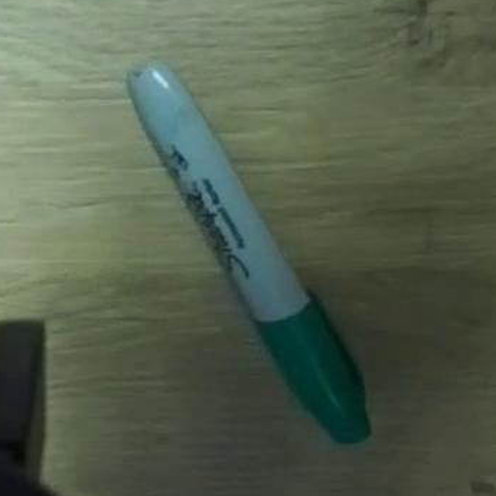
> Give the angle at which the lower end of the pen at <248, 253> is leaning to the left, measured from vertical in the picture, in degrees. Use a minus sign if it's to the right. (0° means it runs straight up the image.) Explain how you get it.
Ends: lower <358, 443>; upper <141, 66>
Result: -30
